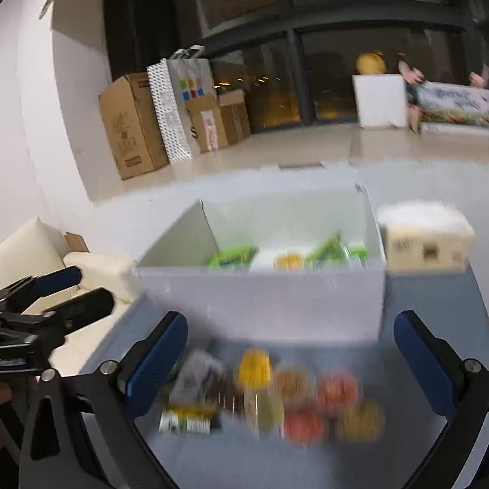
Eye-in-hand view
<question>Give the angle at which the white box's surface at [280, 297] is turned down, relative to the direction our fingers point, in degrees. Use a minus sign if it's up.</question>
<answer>20</answer>
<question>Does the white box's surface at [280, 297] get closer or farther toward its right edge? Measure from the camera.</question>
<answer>Closer</answer>
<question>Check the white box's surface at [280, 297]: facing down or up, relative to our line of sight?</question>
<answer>Down</answer>
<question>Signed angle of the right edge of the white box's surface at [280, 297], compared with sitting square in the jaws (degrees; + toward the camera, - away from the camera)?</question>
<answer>8</answer>
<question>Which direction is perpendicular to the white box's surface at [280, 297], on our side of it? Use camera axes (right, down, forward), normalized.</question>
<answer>x=-0.28, y=0.58, z=-0.77</answer>
